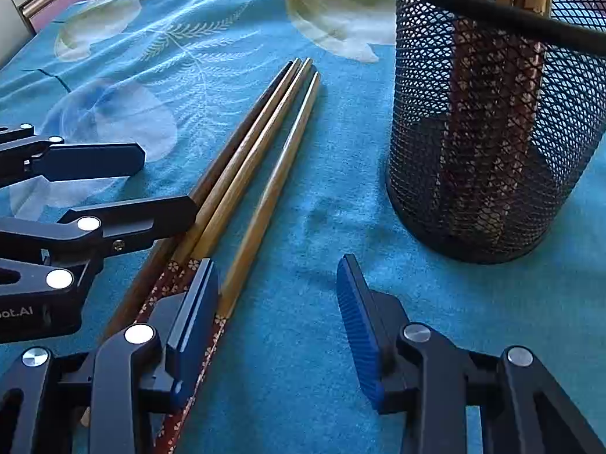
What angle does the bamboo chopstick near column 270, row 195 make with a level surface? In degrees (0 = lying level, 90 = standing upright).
0°

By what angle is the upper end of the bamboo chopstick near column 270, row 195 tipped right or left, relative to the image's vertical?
22° right

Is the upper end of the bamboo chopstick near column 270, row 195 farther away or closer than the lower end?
Farther away

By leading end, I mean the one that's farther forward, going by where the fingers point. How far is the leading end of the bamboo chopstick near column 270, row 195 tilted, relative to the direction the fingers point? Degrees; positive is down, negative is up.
-39

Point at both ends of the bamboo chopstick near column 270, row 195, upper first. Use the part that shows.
column 321, row 73 and column 220, row 317

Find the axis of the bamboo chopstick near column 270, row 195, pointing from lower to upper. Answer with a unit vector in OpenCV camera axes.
[0.28, -0.84, 0.47]

